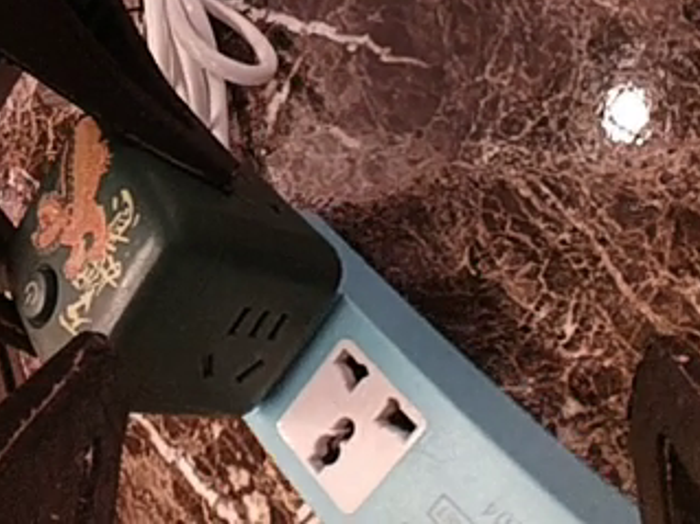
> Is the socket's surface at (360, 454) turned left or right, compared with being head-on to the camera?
left
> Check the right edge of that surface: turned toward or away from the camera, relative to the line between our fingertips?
toward the camera
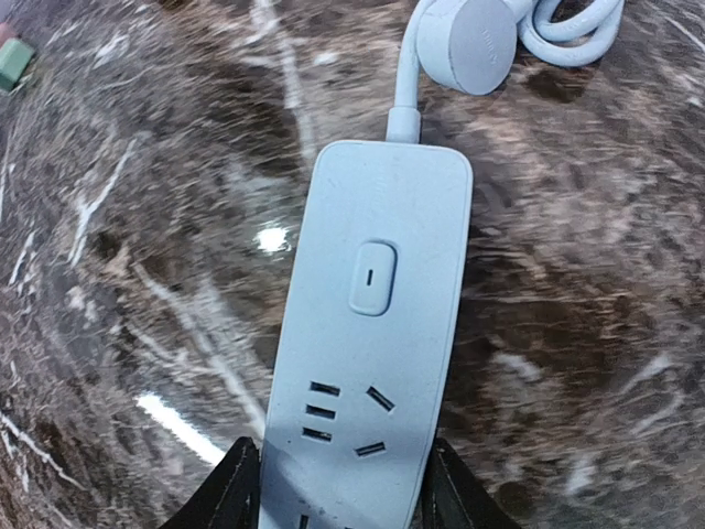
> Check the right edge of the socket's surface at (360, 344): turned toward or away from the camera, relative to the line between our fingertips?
toward the camera
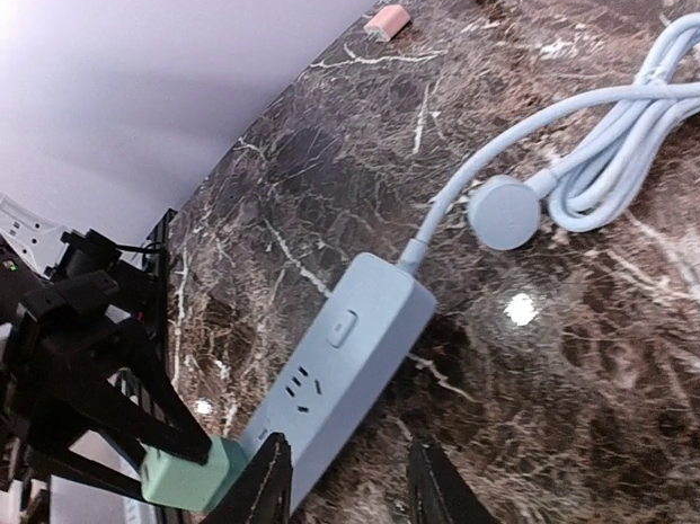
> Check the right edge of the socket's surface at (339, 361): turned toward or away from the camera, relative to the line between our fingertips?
toward the camera
